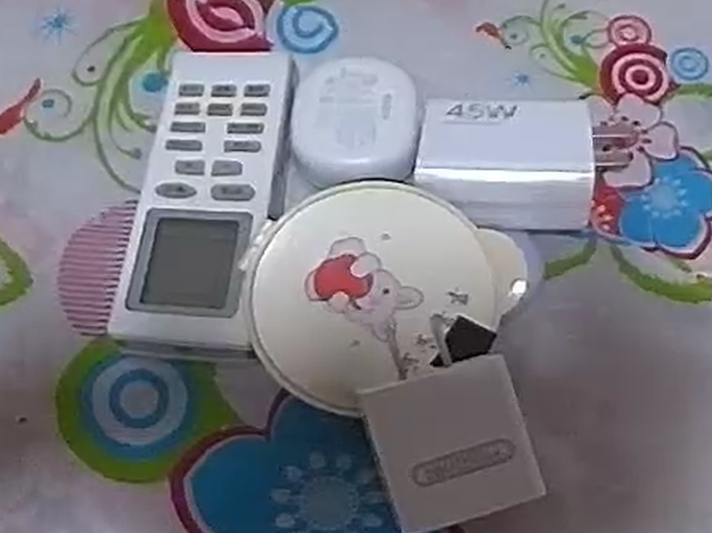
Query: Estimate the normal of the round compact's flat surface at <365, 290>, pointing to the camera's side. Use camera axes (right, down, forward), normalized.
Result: x=0.09, y=-0.01, z=-1.00
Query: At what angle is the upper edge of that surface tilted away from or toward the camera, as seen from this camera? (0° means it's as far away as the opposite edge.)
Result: 1° toward
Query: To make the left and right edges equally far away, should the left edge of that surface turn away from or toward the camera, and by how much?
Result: turn it 6° away from the camera
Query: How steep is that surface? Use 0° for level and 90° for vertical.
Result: 28°
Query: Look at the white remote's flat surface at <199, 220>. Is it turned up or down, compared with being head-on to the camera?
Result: up
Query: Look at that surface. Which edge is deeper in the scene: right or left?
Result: left
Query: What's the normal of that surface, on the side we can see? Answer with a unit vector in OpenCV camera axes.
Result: x=-0.11, y=-0.47, z=-0.88
